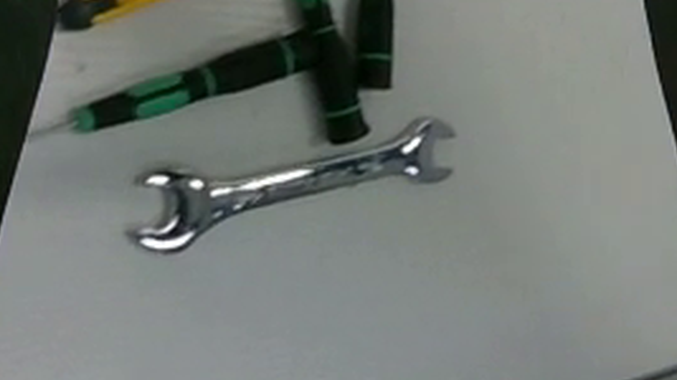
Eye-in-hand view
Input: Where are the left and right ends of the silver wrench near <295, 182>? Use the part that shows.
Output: <127, 222> and <456, 143>
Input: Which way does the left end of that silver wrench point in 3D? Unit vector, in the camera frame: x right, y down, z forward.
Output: x=-0.82, y=0.19, z=-0.54
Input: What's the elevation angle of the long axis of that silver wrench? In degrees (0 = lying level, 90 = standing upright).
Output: 0 deg
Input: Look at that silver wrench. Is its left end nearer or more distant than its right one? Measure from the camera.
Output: Nearer
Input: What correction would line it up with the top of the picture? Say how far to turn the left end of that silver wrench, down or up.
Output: Turn it 14 deg up
